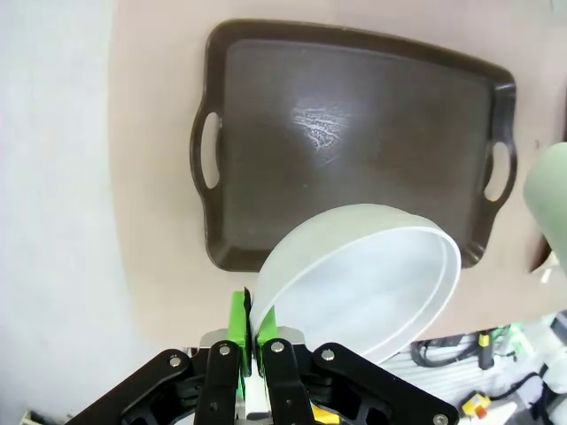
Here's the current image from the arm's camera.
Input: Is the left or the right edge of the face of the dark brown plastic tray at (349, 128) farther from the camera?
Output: the right edge
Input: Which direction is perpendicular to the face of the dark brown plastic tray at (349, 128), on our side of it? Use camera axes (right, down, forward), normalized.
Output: (0.08, 0.35, -0.93)
